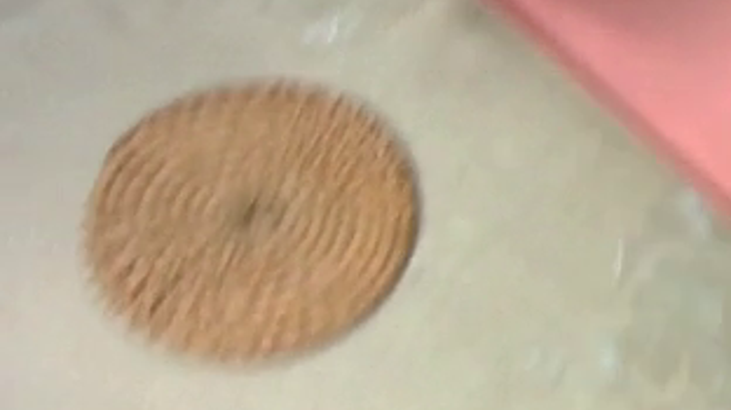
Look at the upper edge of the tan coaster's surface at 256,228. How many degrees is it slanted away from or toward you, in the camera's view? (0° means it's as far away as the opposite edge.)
away by 11 deg

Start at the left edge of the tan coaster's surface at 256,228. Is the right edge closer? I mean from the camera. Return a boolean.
true

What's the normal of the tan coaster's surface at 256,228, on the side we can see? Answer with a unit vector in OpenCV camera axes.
[-0.28, -0.19, -0.94]

